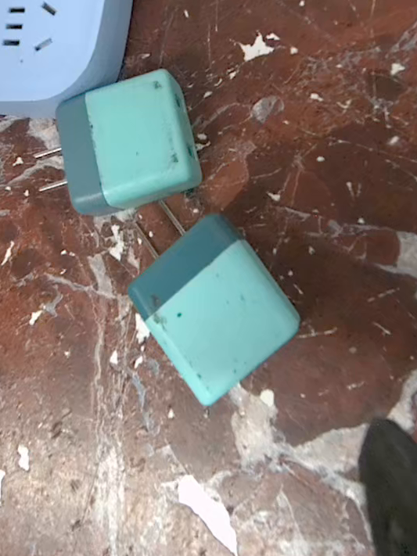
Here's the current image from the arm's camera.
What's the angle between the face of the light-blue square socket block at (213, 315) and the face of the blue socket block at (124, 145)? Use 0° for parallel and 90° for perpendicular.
3°
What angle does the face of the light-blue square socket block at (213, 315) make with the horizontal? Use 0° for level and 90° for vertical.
3°
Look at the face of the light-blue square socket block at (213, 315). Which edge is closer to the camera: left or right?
right
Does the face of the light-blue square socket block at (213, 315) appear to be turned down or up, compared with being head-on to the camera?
down
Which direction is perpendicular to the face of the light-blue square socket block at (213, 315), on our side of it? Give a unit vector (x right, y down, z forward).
(-0.18, 0.08, -0.98)
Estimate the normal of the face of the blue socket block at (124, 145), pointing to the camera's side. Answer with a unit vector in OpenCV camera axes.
(-0.19, 0.03, -0.98)
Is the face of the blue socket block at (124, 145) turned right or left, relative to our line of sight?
left
